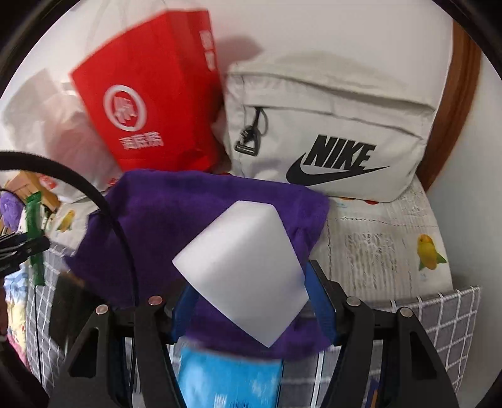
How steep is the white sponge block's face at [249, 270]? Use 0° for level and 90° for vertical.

54°

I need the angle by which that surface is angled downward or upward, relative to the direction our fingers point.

6° up

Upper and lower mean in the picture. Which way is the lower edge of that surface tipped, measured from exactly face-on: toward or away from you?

away

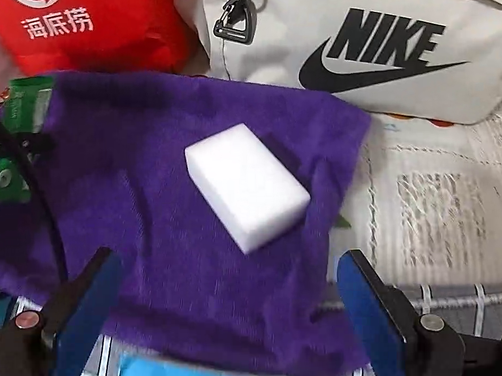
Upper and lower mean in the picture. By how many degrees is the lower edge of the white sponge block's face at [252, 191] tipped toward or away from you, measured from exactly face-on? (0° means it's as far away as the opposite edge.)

19° toward

